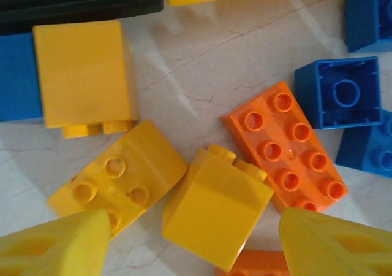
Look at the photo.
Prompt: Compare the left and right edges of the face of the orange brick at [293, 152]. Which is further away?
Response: The right edge

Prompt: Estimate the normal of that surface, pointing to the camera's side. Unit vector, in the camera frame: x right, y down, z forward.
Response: [0.10, 0.05, -0.99]

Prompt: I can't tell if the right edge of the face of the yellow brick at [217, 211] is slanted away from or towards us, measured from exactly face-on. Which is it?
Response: Away from us

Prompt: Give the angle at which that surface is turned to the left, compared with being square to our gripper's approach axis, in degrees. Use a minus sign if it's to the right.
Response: -6

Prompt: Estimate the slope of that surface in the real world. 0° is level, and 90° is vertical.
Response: 1°

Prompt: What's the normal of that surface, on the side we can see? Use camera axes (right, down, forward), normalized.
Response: [0.10, 0.03, -0.99]

